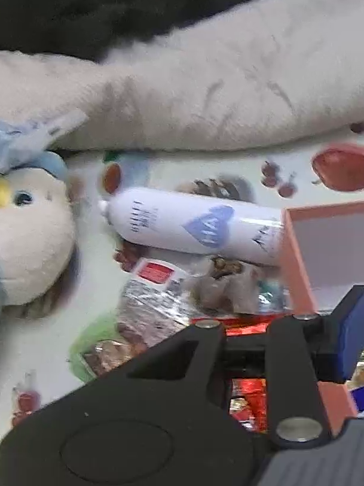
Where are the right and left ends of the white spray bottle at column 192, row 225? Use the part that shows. column 282, row 238 and column 103, row 211
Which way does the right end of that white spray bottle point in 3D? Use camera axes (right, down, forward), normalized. [0.95, 0.12, -0.28]
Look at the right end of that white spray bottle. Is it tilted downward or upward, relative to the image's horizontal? Down.
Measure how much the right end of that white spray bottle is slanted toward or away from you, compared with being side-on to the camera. Toward by 16°.
